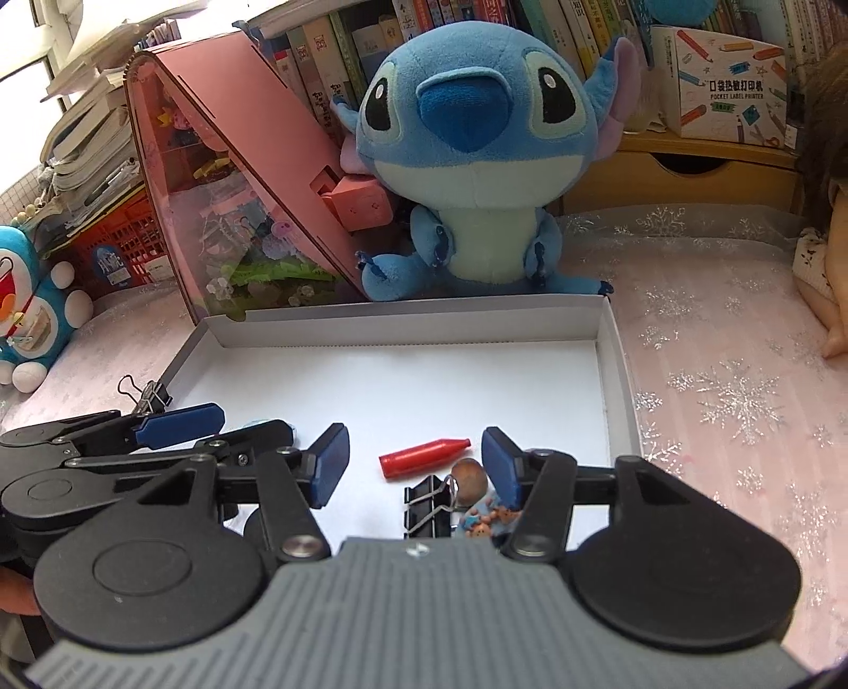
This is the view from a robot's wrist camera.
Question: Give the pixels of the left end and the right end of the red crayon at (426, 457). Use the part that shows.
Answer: (381, 471) and (471, 443)

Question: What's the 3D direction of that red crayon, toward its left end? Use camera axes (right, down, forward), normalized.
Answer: (-0.95, 0.30, -0.08)

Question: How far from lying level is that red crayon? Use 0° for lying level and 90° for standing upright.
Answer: 4°

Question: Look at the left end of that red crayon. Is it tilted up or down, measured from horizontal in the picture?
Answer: Down

